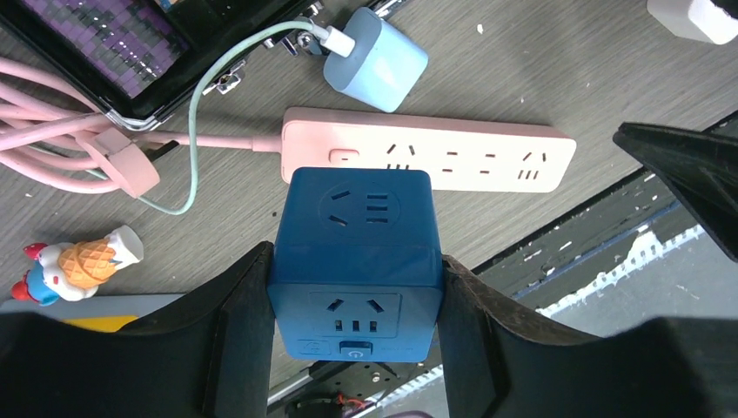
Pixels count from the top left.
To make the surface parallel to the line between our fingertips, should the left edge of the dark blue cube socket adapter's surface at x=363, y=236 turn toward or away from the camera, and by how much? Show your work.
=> Normal (right, down, forward): (0.01, -0.68, -0.73)
Line between the fingertips: (1.00, 0.00, 0.01)
Result: 0°
